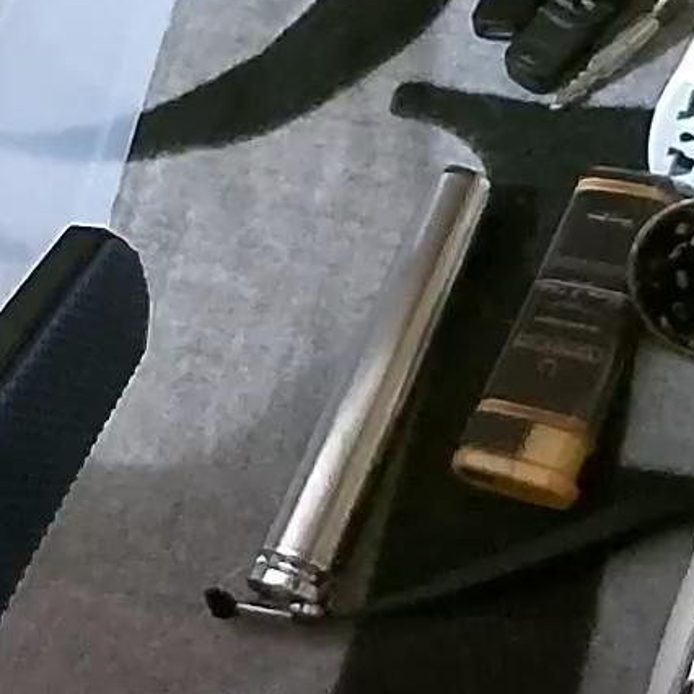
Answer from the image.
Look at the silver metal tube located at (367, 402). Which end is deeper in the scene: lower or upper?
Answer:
The upper end
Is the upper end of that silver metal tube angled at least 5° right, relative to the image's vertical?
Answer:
Yes
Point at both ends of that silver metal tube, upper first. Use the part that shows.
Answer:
(471, 169) and (265, 632)
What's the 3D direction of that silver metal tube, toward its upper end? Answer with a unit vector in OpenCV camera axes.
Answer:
x=0.39, y=-0.82, z=0.42
